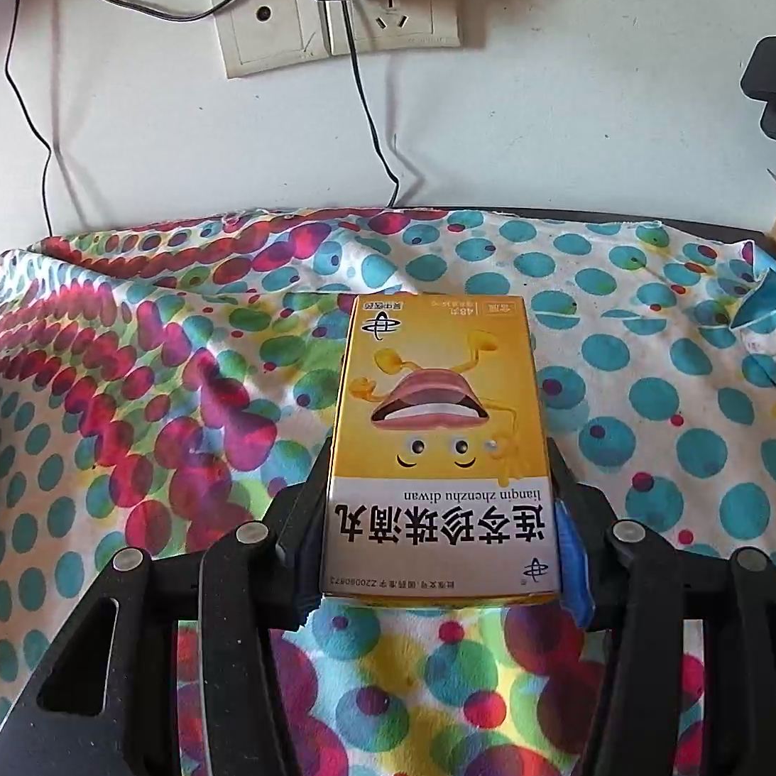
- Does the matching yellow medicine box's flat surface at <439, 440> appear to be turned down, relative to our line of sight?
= No
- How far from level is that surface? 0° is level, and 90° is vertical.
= 7°
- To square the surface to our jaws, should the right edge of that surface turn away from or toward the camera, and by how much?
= 0°
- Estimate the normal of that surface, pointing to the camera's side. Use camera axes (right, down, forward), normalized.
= x=-0.09, y=-0.52, z=-0.85
